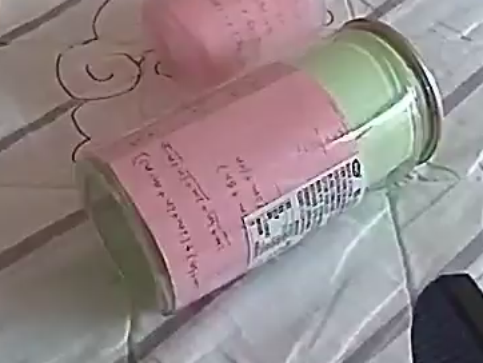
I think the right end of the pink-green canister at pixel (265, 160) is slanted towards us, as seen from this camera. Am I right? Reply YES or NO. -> NO
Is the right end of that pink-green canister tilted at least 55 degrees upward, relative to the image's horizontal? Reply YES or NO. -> NO
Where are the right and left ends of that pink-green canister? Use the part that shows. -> (421, 61) and (106, 255)
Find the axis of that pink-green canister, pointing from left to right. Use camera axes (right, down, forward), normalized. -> (0.78, -0.48, 0.40)
